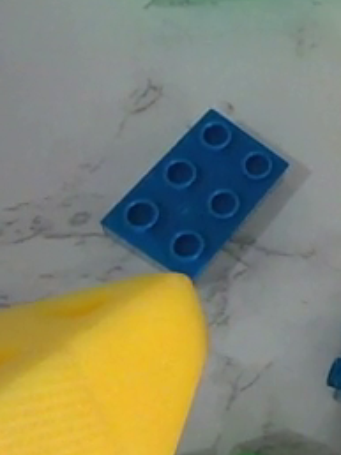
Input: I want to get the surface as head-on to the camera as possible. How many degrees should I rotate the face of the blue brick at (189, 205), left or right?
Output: turn it 3 degrees left
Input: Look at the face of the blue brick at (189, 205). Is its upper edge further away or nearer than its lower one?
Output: further away
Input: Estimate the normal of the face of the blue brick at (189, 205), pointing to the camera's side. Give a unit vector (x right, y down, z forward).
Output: x=0.03, y=-0.17, z=-0.98
